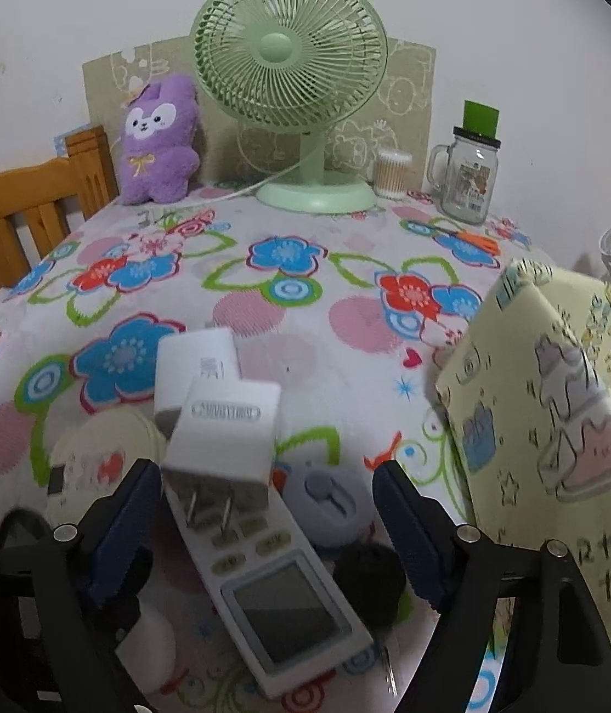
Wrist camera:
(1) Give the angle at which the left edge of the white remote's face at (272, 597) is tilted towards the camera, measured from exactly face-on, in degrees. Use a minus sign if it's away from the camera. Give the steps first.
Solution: Normal (right, down, forward): x=0.06, y=-0.70, z=-0.71
Result: 0
